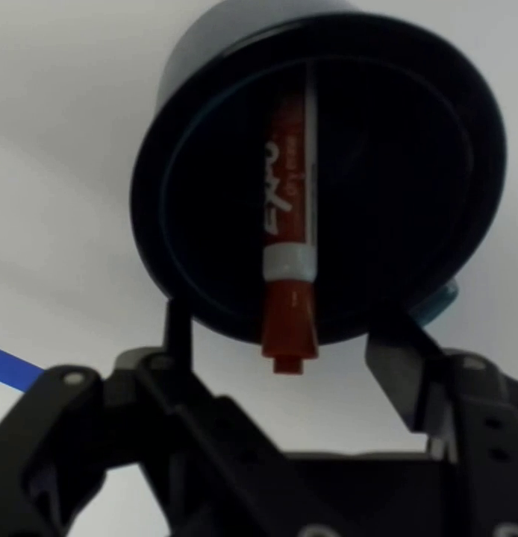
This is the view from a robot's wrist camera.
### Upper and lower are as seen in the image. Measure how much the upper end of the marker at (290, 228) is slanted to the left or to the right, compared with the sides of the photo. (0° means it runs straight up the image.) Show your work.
Ends: upper (293, 76); lower (288, 374)
Result: 1 degree right

